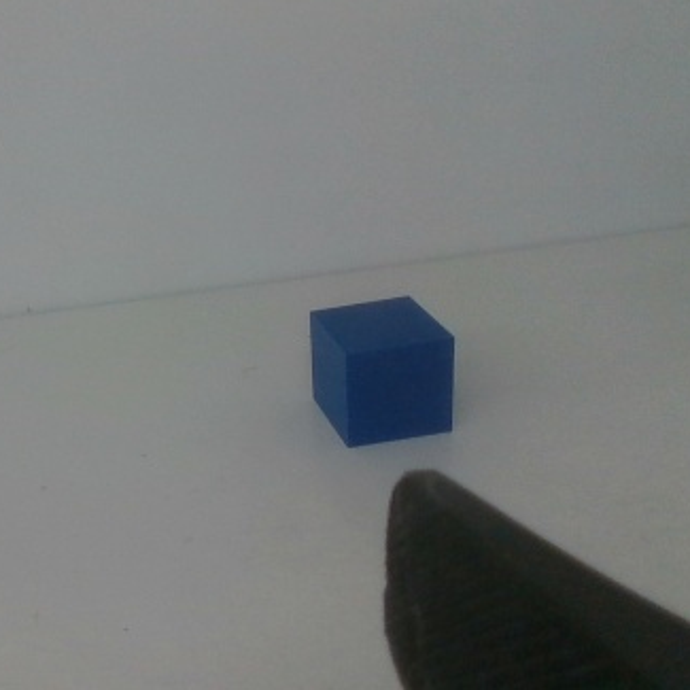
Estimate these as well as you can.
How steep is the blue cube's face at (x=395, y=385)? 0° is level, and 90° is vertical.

87 degrees

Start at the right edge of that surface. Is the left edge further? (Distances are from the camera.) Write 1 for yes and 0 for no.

0

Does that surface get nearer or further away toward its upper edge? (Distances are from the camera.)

nearer

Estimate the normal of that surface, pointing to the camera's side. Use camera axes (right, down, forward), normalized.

(0.34, 0.46, -0.82)

